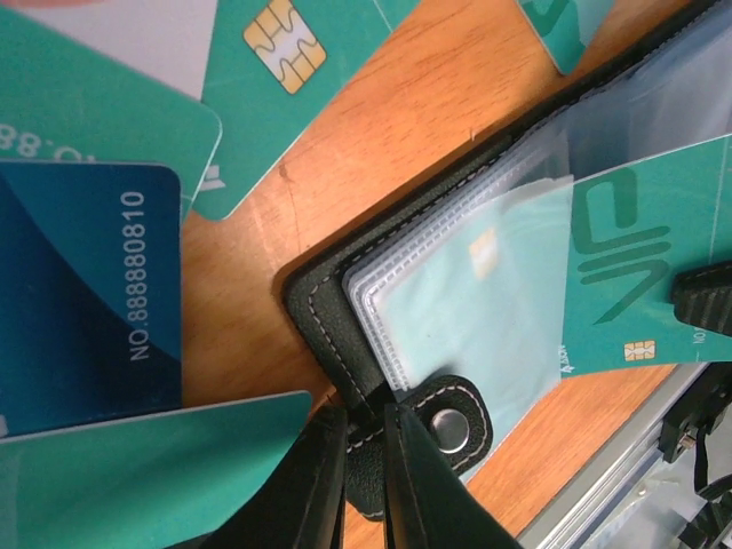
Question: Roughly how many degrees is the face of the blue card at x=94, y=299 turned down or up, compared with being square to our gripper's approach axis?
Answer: 5° down

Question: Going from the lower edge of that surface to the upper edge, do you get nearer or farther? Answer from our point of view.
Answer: nearer

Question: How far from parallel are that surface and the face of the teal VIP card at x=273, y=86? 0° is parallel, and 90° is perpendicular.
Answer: 1°

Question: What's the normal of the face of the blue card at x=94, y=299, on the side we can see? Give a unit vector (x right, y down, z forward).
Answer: (0.55, 0.44, -0.71)

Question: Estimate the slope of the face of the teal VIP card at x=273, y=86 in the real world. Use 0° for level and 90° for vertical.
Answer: 2°

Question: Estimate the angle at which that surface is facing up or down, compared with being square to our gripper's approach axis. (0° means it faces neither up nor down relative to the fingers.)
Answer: 6° down

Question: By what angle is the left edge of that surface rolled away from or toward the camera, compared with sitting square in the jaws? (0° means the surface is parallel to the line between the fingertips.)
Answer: 35° toward

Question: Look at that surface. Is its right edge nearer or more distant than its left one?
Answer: more distant

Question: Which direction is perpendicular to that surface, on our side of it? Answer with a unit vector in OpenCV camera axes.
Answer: (0.57, 0.44, -0.70)

